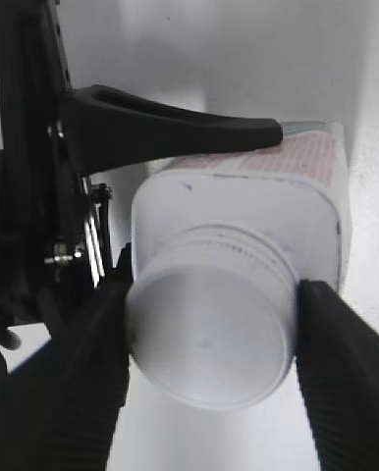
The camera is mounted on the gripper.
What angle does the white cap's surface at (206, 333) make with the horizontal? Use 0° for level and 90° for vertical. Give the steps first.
Normal (right, down, forward): (-0.28, 0.32, -0.90)
Up: (-0.31, 0.44, -0.85)
Result: 7 degrees
